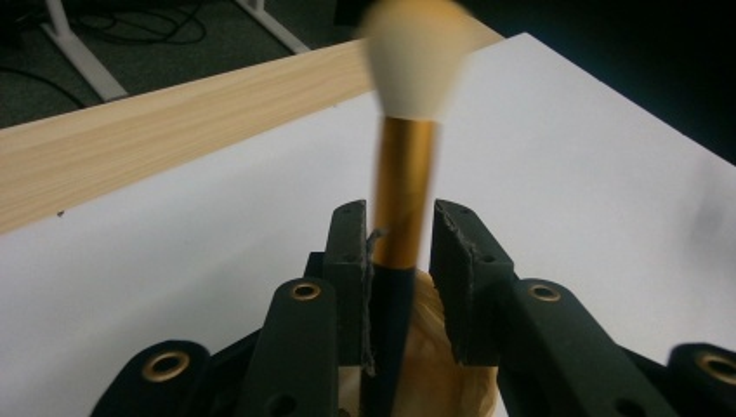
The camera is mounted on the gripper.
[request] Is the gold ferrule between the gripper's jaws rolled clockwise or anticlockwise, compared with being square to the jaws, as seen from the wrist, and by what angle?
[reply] 5 degrees clockwise
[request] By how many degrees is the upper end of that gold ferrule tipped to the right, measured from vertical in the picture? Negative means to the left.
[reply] 7
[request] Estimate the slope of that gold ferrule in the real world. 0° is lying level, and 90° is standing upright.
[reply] 55 degrees
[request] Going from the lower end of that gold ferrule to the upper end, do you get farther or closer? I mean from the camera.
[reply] closer
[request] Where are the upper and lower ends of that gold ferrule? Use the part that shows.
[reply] (411,118) and (394,268)
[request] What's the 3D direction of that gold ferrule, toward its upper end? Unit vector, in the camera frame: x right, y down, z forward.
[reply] [0.08, -0.95, -0.30]
